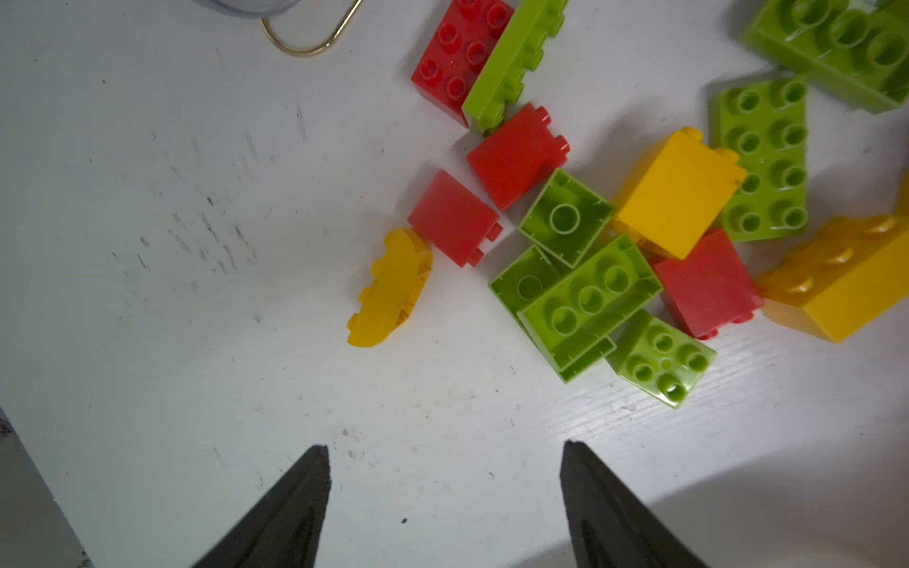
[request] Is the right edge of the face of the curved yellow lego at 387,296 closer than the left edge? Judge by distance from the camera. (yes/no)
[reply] yes
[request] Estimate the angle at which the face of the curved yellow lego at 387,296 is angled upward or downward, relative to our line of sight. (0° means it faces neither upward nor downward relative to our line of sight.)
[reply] 12 degrees downward
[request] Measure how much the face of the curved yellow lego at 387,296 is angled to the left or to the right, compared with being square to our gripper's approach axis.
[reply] 12 degrees to the left
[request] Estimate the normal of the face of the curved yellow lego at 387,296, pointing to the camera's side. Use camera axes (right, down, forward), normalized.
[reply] [-0.17, 0.16, -0.97]
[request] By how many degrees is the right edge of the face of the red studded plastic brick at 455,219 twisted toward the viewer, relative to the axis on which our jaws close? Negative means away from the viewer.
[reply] 12
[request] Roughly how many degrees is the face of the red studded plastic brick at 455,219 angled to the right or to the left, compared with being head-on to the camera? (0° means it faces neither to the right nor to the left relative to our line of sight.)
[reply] 10 degrees to the left
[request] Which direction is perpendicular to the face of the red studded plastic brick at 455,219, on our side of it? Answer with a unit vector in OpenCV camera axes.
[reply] [-0.18, 0.16, -0.97]
